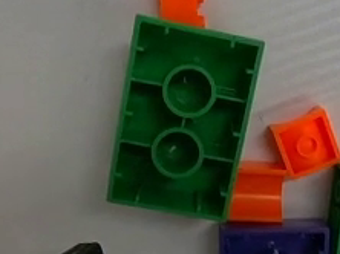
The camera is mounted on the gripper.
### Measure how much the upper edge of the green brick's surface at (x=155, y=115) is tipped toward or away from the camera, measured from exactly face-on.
Toward the camera by 7 degrees

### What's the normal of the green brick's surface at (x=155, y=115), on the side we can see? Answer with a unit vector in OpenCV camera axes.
(0.01, 0.14, -0.99)

